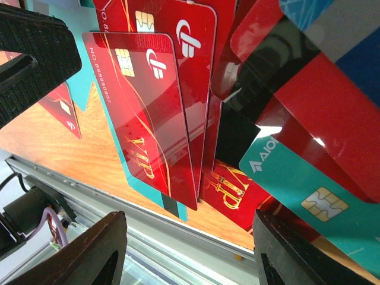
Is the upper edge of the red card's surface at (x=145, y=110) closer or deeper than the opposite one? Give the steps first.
Normal (right, down, forward): x=-0.61, y=0.53, z=-0.59
Result: closer

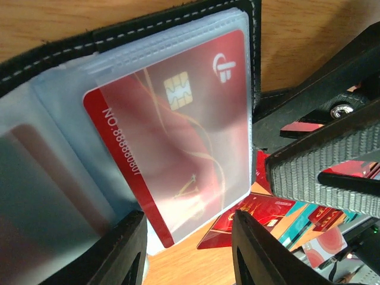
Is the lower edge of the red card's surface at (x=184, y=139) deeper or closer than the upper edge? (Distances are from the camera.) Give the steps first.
Normal (right, down, forward): x=0.51, y=0.48, z=-0.71
Result: deeper

